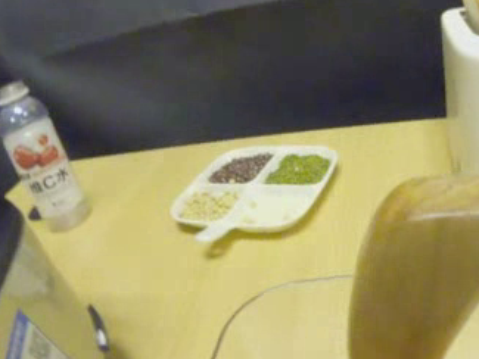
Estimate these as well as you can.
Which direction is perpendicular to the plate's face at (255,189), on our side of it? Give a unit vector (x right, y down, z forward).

(-0.28, -0.83, -0.48)

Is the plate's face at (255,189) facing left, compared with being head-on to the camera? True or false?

True.

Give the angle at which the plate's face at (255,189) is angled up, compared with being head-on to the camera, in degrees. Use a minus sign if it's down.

58

